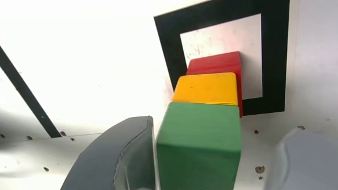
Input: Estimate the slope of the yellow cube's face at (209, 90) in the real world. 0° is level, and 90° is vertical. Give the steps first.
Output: Normal (right, down, forward): (-0.13, -0.87, -0.48)
Up: (-0.18, 0.48, -0.86)
Result: 89 deg
